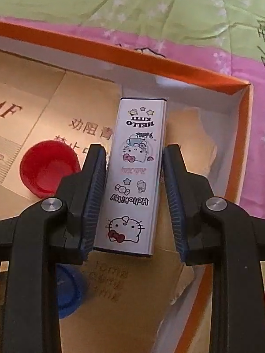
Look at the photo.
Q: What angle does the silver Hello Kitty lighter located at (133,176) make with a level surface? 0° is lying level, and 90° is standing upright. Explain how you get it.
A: Ends: upper (142,97); lower (124,254)
Axis, lower to upper (right, down, forward): [0.11, -0.94, 0.31]
Up: [-0.01, -0.28, -0.96]
Result: 2 degrees.
